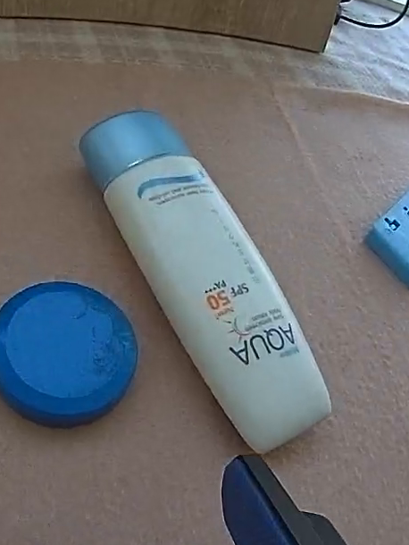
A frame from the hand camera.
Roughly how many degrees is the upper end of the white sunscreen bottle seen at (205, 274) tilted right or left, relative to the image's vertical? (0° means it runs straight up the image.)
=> left by 29 degrees
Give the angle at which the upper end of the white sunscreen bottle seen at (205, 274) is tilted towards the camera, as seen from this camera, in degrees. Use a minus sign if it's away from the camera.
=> -20
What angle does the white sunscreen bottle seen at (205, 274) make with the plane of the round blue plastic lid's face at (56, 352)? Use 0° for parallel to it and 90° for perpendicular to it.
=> 3 degrees
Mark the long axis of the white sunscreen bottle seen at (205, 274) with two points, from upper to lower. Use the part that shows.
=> (109, 115) and (290, 439)
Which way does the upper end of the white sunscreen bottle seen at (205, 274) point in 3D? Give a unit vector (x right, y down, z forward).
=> [-0.47, -0.83, 0.31]
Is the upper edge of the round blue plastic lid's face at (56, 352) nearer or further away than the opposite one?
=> further away
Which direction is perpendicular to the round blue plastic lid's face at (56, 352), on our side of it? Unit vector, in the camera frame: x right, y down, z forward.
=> [0.32, -0.53, -0.78]
